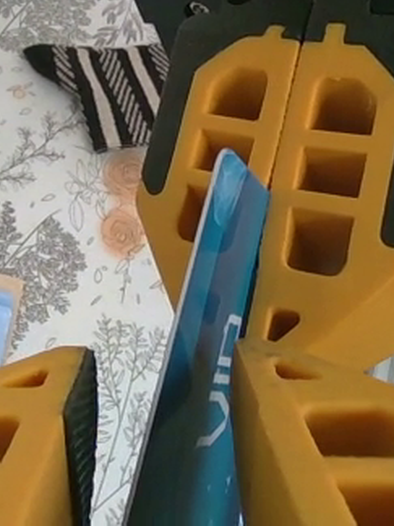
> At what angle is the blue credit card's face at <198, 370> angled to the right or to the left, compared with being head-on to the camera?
68 deg right
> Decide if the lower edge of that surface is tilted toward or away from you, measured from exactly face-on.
Away
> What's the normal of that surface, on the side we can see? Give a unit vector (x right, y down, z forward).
[0.90, 0.17, -0.40]
